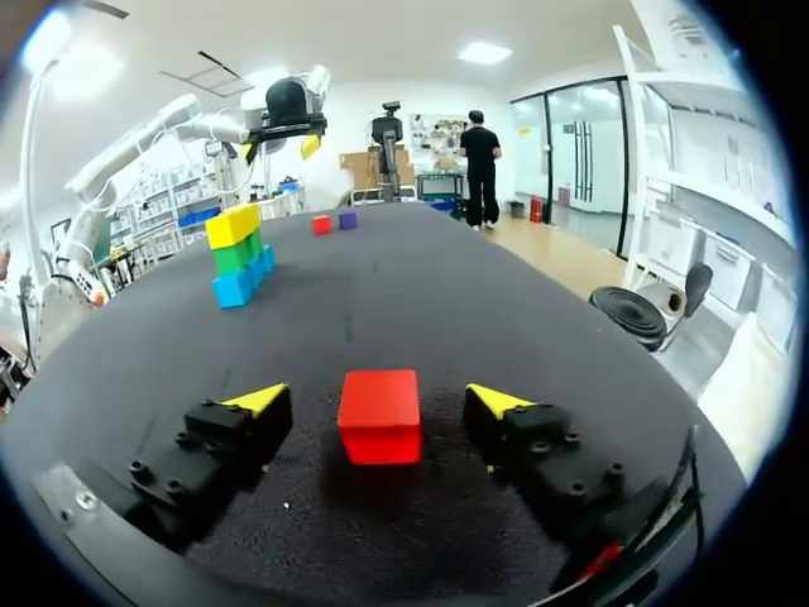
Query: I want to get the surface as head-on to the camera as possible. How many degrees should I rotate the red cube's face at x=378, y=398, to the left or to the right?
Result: Turn it 5 degrees to the right.
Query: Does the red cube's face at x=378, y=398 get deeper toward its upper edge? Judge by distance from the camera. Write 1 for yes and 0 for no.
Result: 1
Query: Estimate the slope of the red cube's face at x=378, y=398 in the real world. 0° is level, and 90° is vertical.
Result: 2 degrees.
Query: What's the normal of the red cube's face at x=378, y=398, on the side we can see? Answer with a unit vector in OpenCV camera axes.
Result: (-0.02, -0.89, -0.45)
